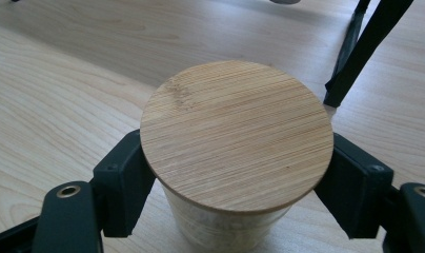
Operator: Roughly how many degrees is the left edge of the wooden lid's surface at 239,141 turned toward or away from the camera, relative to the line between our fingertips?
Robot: 1° toward the camera
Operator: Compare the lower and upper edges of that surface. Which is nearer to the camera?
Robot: the lower edge
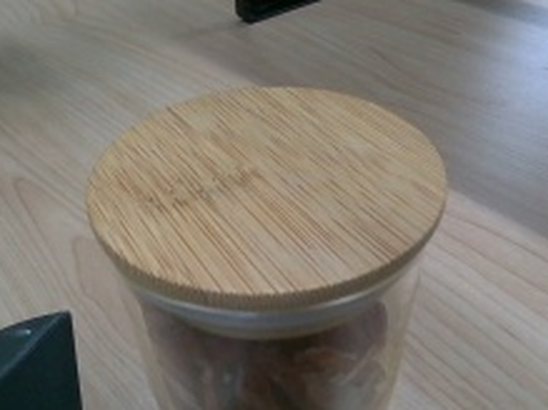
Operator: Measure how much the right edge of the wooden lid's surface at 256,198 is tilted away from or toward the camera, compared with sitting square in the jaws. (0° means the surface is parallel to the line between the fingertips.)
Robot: 3° toward the camera
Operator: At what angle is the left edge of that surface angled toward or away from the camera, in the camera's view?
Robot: 6° away from the camera
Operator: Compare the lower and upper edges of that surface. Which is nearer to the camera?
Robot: the lower edge
